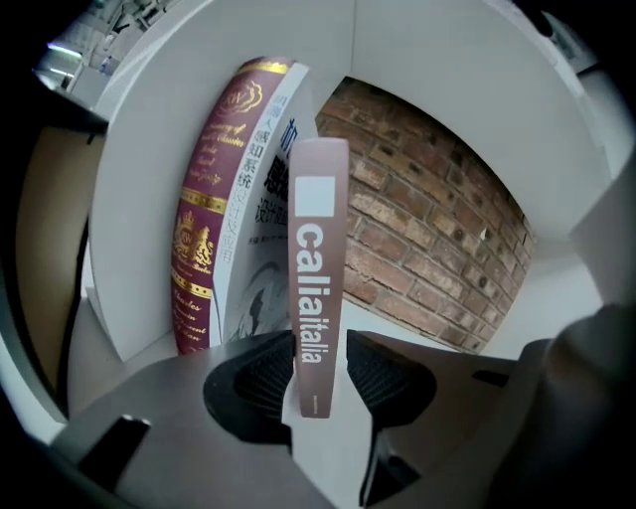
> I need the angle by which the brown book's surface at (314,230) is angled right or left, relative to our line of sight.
2° left.
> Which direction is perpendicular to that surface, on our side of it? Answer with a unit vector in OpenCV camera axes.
(-0.01, 0.21, -0.98)
